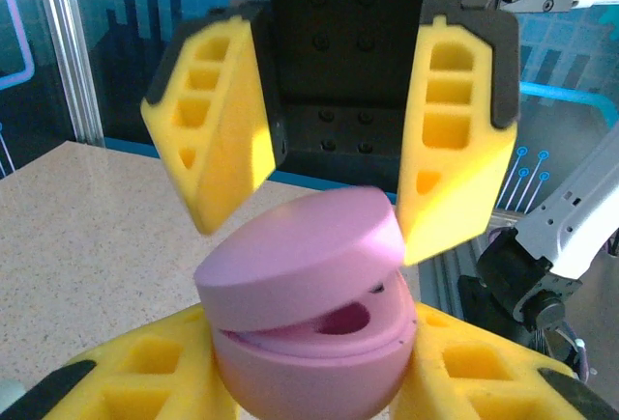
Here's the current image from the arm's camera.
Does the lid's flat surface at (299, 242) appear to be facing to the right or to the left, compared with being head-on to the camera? to the left
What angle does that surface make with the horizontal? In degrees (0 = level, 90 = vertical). 30 degrees
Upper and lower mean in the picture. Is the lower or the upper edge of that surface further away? the upper edge
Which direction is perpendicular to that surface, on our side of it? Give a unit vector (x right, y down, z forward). [-0.32, -0.89, -0.33]
